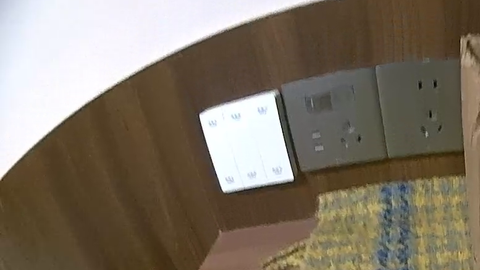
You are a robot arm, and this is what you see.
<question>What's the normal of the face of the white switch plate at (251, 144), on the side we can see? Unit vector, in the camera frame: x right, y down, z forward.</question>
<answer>(-0.42, 0.35, -0.84)</answer>
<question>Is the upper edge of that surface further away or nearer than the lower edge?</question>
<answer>Nearer</answer>
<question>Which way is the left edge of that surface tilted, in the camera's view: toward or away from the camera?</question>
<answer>Away</answer>
